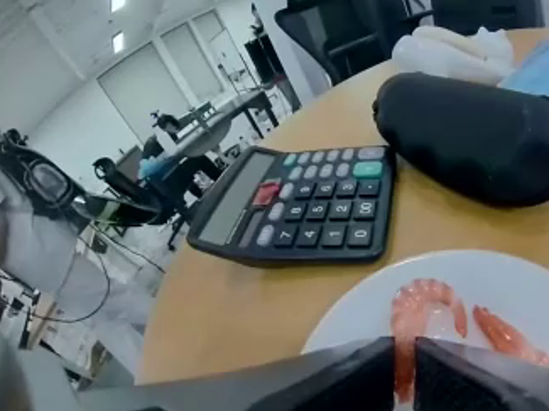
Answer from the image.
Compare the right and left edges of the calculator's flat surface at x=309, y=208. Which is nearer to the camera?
right

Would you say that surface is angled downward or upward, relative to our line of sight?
up

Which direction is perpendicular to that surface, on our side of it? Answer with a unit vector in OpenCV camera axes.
[-0.43, -0.67, -0.61]

